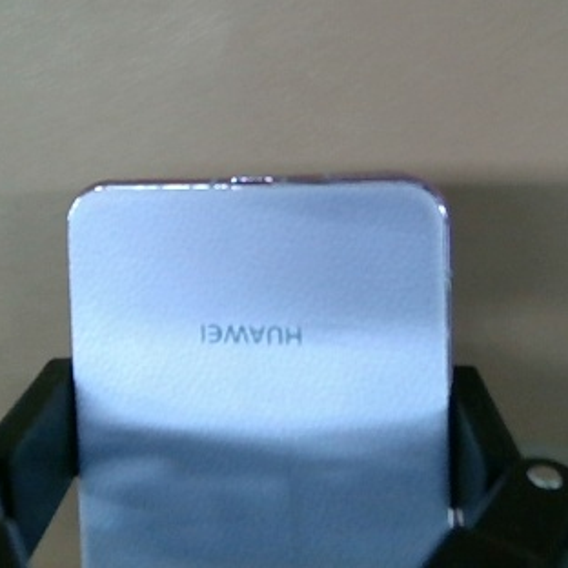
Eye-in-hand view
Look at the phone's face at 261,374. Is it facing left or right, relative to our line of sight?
Left
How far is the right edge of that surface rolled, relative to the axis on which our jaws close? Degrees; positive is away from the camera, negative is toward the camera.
-4
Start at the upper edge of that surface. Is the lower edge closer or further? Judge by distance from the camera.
Further
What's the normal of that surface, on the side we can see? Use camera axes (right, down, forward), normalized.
x=-0.11, y=0.19, z=-0.98
